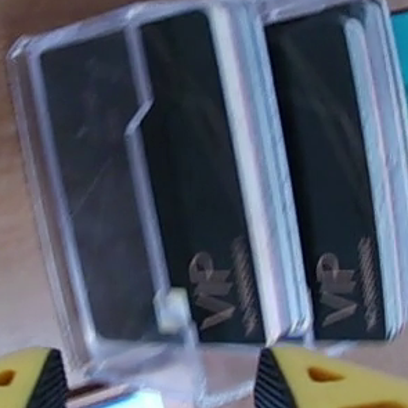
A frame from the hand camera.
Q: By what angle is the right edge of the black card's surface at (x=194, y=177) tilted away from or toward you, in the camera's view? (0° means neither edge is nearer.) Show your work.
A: Normal (right, down, forward): [-0.29, 0.19, -0.94]
Result: Toward me by 18 degrees
